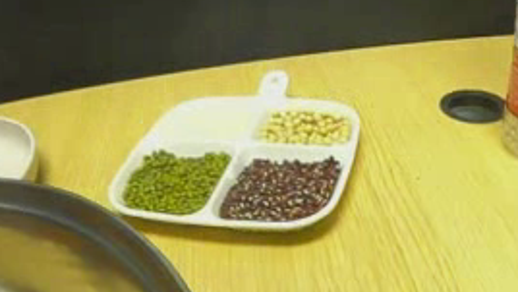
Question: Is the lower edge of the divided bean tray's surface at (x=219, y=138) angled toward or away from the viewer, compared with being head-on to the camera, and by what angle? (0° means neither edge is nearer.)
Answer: Toward by 57°.

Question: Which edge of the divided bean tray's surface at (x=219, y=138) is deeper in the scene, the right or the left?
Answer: Left.

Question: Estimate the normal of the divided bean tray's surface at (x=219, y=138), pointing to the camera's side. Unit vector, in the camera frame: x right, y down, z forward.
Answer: (-0.14, -0.81, -0.56)

